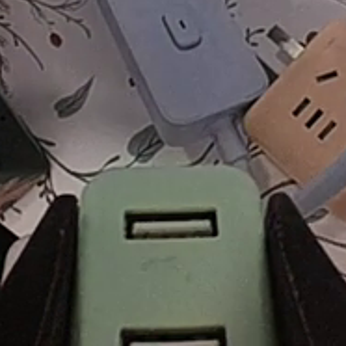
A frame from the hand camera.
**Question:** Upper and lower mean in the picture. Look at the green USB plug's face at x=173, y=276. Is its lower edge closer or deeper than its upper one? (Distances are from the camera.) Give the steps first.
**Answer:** Normal (right, down, forward): (-0.01, -0.47, -0.88)
Result: closer

